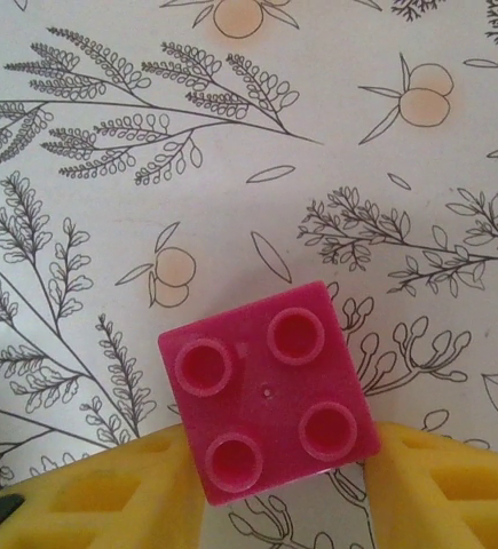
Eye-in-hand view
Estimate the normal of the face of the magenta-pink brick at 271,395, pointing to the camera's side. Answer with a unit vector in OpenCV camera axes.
(-0.08, -0.05, -1.00)
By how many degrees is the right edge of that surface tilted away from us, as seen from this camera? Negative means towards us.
-2
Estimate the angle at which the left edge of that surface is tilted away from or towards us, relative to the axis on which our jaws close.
0°.
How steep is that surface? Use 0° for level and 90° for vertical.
4°.
